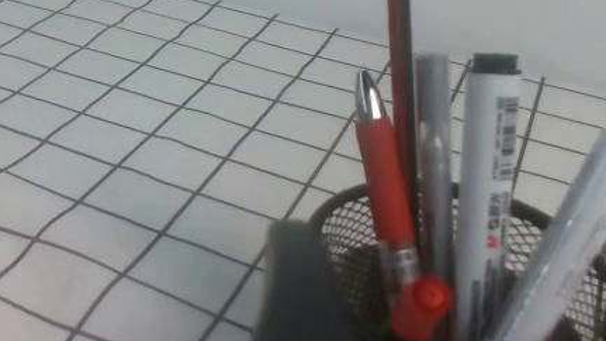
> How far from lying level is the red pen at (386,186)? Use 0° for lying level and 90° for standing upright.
55°
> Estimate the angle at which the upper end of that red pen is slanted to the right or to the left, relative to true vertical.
to the left by 24°
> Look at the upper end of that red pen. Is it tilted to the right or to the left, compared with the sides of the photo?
to the left
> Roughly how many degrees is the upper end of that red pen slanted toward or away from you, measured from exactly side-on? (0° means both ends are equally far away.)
toward me by 3°
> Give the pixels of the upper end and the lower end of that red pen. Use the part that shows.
(363,70) and (411,307)
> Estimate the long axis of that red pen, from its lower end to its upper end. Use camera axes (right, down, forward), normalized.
[-0.18, -0.98, -0.01]
